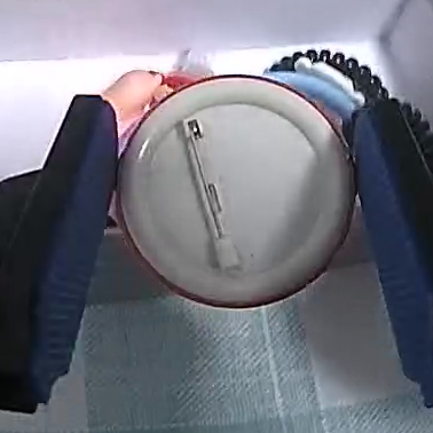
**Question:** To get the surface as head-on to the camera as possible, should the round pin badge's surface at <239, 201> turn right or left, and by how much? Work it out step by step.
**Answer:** Normal (right, down, forward): x=0.00, y=-0.08, z=-1.00
Result: Turn it left by 2 deg.

